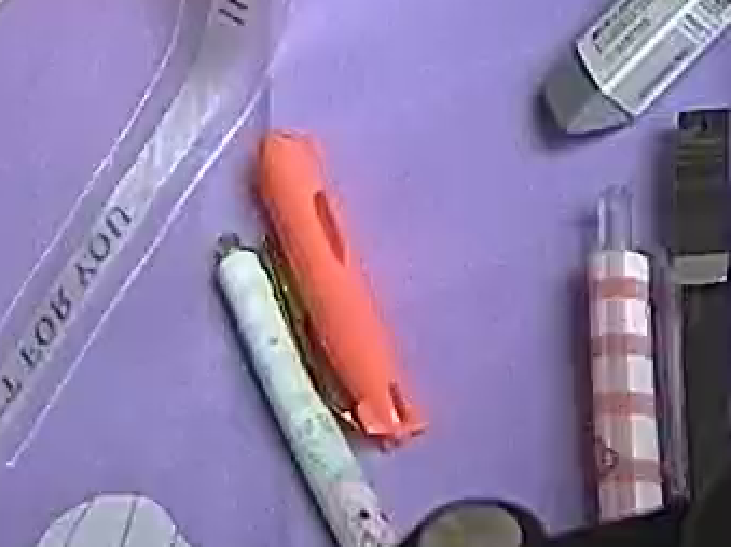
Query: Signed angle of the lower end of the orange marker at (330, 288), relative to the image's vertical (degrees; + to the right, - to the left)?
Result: 21
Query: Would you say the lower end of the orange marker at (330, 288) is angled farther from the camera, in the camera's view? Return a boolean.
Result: False
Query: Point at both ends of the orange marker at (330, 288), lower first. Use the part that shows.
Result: (396, 445) and (273, 128)
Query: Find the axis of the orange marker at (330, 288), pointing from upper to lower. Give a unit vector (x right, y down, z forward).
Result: x=0.32, y=0.80, z=-0.51
